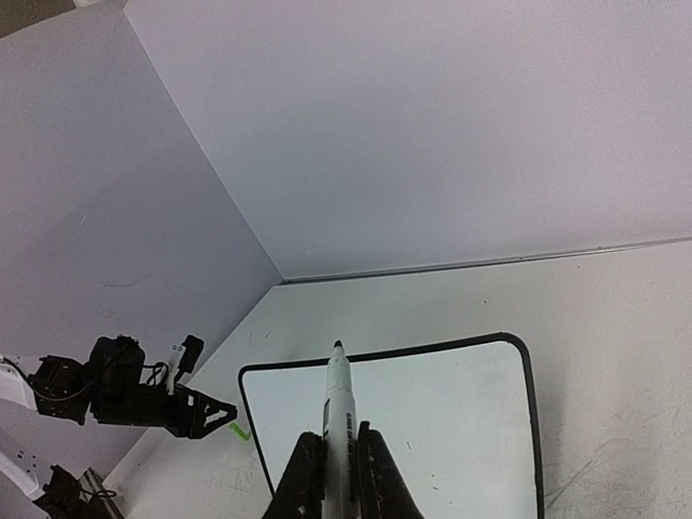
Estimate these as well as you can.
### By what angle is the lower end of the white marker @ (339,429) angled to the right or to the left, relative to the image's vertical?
0 degrees.

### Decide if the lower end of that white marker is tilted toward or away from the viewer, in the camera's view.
Toward.

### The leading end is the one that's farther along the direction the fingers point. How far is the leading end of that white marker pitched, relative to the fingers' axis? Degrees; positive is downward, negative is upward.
12

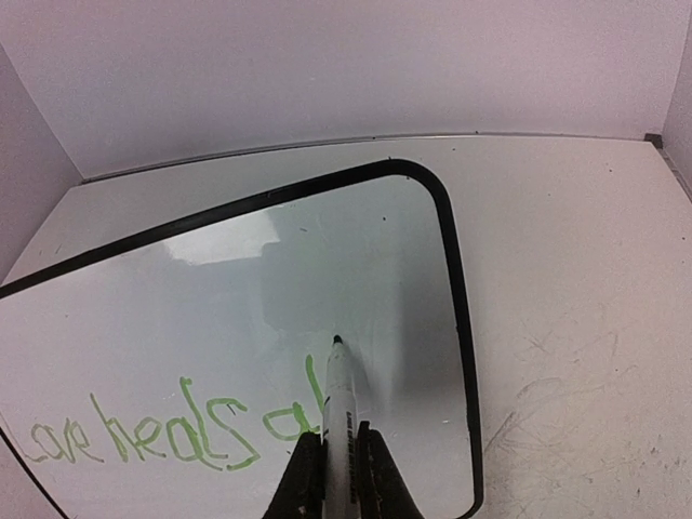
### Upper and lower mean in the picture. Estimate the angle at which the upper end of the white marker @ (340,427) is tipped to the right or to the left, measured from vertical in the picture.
0 degrees.

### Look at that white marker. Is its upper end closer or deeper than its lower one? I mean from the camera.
Deeper.

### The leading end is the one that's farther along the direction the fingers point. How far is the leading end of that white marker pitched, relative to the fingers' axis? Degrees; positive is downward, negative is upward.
19

